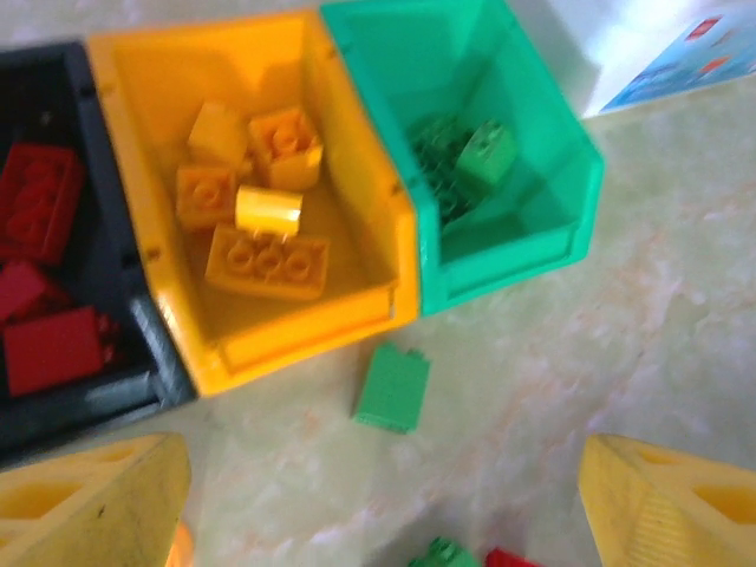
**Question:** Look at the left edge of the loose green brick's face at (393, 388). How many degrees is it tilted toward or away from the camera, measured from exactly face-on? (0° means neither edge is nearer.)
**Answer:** 12 degrees toward

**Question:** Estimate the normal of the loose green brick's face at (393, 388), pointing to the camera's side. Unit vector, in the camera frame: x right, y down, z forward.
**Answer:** x=0.18, y=-0.34, z=-0.93

